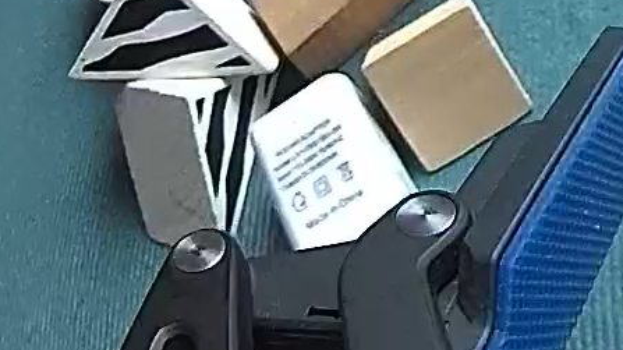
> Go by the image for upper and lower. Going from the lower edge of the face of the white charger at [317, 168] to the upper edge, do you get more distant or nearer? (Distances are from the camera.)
more distant
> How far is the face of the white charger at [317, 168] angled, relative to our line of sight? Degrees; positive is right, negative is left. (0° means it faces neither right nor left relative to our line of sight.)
-33
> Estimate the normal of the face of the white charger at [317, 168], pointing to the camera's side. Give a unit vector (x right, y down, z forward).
x=-0.50, y=-0.41, z=-0.76
